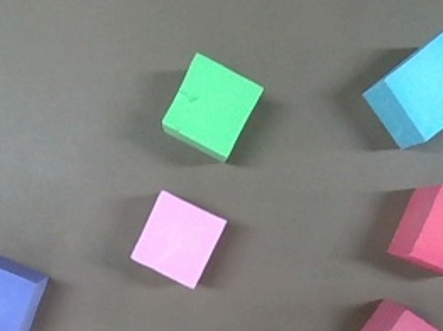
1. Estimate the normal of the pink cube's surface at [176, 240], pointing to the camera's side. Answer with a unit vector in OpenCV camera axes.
(0.06, -0.07, -1.00)
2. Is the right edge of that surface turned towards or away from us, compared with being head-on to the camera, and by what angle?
0 deg
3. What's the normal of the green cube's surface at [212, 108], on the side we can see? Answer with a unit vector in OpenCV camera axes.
(0.06, -0.07, -1.00)
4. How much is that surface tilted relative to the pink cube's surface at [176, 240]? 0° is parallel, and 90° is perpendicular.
0 deg
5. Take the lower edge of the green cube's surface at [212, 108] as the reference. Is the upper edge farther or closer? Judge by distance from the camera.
farther
